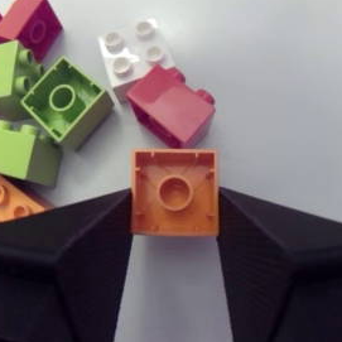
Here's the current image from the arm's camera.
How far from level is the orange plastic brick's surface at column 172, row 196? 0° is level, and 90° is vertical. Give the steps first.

Normal (right, down, forward): (-0.03, -0.06, -1.00)
Up: (-0.03, -0.15, -0.99)
Result: 5 deg.

